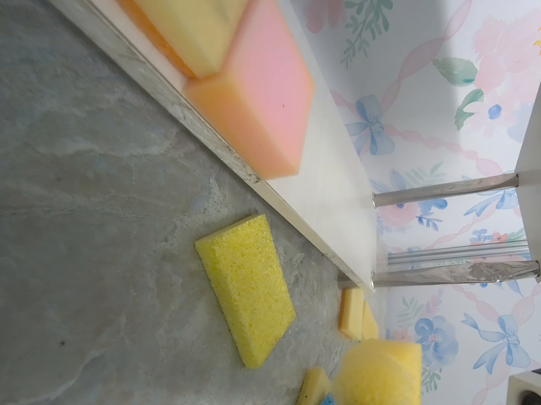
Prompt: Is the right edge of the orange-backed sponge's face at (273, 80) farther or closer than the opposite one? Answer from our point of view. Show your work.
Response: Normal (right, down, forward): [0.80, -0.15, -0.57]
Result: Farther

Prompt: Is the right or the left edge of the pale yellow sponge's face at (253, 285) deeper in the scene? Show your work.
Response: Normal (right, down, forward): [0.81, -0.16, -0.57]
Result: Right

